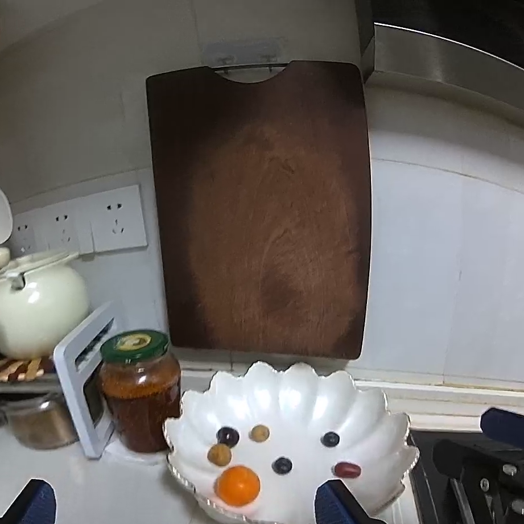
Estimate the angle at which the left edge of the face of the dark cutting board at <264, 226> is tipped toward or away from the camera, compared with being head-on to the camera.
5° away from the camera

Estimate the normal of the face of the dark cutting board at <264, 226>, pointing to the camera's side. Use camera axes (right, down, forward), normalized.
x=-0.10, y=0.18, z=-0.98

